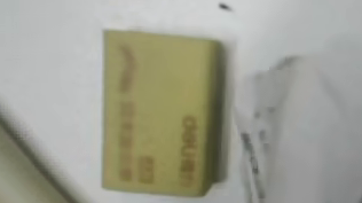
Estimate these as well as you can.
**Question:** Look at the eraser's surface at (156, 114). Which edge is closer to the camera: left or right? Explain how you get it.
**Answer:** Normal (right, down, forward): [-0.18, 0.15, -0.97]
Result: right

